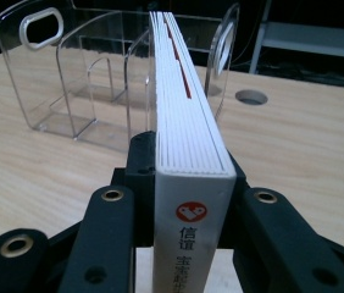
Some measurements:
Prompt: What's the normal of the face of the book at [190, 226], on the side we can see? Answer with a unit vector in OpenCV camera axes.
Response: x=0.05, y=0.53, z=-0.85

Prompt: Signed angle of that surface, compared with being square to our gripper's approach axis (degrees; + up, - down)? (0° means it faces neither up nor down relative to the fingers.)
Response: -14

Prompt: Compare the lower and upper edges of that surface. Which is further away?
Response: lower

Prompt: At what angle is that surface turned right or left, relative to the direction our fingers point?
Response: 1 degree left

